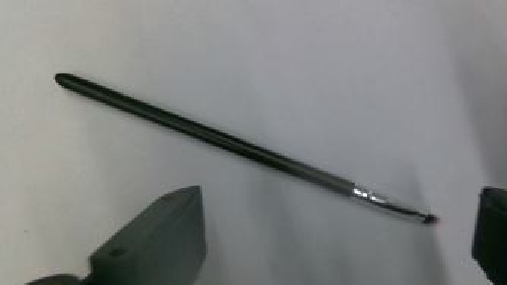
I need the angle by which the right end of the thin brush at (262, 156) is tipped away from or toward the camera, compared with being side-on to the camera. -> Toward by 6 degrees.
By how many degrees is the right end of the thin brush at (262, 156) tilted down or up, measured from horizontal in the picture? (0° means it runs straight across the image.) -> Down by 21 degrees.
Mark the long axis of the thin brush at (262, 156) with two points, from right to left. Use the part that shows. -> (436, 222) and (55, 76)
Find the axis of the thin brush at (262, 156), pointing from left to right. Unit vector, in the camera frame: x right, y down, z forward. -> x=0.93, y=0.35, z=-0.12
